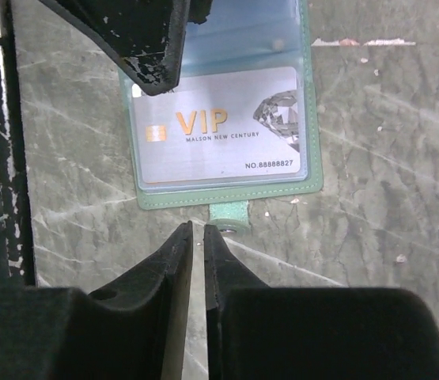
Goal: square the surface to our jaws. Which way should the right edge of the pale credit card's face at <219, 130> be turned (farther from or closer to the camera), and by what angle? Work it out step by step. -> Normal (right, down, forward): (-0.08, 0.16, -0.98)
Line between the fingertips: (1.00, 0.00, 0.02)
Result: turn it farther from the camera by 6 degrees
